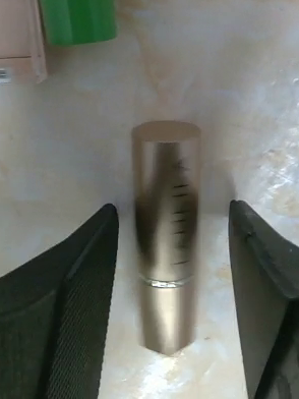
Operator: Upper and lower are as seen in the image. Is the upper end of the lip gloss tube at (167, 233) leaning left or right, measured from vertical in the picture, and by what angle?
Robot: left by 1°
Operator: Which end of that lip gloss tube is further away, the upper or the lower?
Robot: lower
